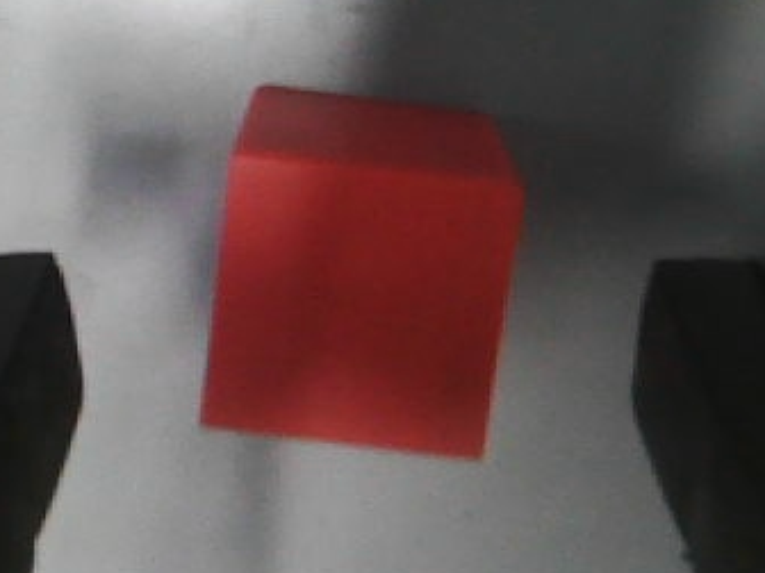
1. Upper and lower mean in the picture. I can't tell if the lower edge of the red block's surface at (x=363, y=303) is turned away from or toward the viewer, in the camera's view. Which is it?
Away from the viewer
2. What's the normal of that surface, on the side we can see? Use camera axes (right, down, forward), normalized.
x=-0.01, y=0.38, z=-0.93
